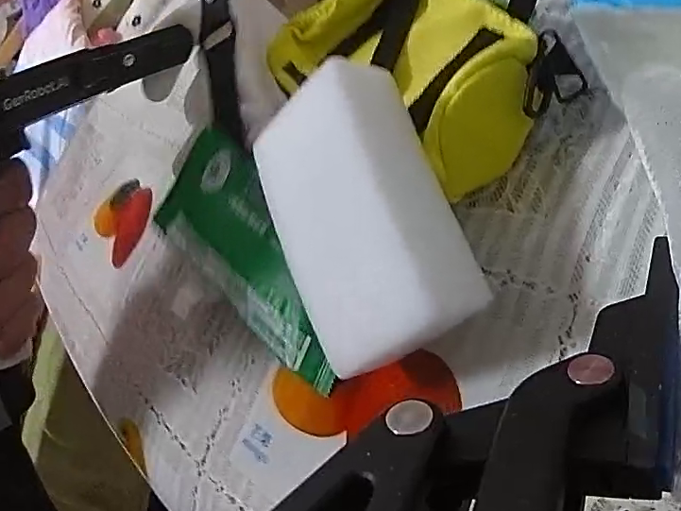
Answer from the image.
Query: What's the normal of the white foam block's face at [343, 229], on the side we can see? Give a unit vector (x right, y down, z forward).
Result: [-0.65, 0.05, -0.75]
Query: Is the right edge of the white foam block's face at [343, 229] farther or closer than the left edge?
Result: closer
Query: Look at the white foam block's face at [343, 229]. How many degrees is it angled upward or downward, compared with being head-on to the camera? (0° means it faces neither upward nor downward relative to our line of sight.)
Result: 0 deg
